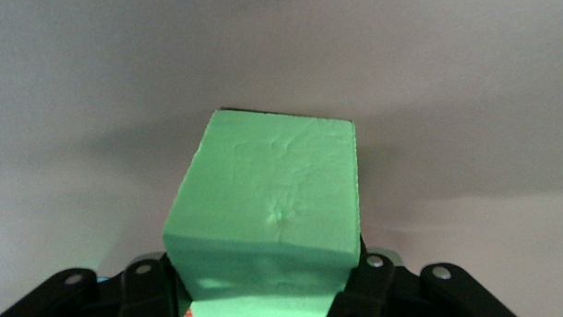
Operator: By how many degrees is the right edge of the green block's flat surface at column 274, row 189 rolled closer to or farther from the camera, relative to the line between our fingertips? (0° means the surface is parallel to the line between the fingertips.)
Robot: 2 deg farther from the camera
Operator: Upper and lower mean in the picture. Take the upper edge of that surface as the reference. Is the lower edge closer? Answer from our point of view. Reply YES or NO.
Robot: YES
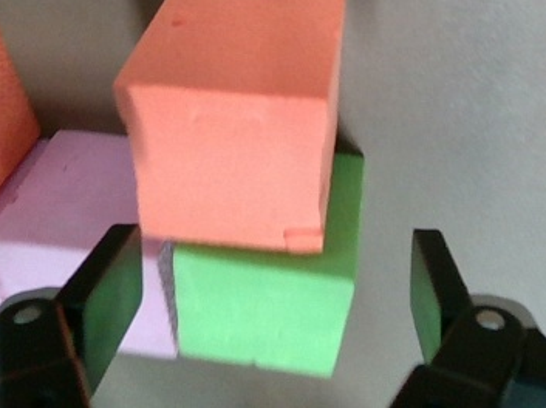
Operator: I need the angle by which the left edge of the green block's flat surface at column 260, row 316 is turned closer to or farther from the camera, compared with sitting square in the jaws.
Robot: 8 deg farther from the camera
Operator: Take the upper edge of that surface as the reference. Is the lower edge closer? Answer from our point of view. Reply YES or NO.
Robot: NO
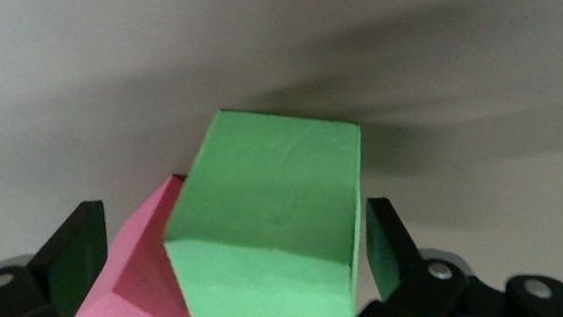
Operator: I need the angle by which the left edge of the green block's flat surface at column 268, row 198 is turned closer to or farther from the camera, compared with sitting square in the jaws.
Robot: 5 deg farther from the camera
